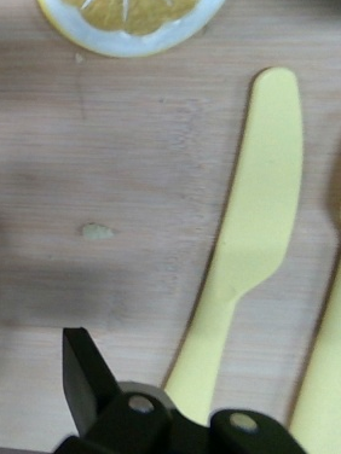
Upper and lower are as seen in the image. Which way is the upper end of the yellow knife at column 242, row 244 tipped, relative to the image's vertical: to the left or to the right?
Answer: Right
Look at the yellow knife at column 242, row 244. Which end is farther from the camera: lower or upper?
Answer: Lower
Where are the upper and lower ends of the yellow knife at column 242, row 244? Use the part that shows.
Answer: column 301, row 70 and column 182, row 415
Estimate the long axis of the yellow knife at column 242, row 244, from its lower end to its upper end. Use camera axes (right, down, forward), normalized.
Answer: [0.24, -0.87, -0.43]
